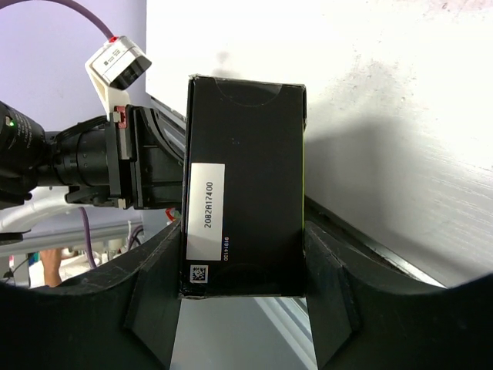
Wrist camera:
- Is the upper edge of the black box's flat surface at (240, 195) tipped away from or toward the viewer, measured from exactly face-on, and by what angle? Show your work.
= Normal (right, down, forward): x=0.07, y=-0.16, z=-0.99
Result: away from the viewer by 7°
